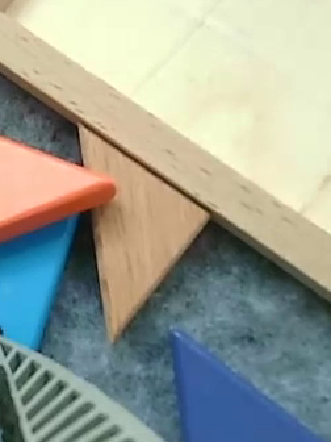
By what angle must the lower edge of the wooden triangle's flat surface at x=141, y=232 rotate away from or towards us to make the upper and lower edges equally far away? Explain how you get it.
Normal (right, down, forward): (0.07, -0.14, -0.99)
Result: turn it 7° away from us
